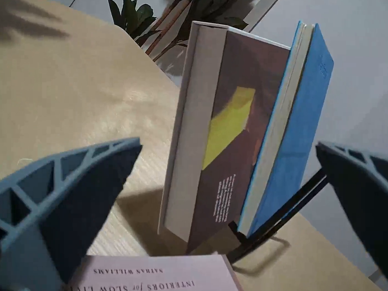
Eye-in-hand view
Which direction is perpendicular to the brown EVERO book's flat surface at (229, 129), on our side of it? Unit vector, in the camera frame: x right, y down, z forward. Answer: (0.75, 0.36, -0.55)
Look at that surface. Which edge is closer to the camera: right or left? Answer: the left edge
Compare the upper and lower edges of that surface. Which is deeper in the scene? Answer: the lower edge
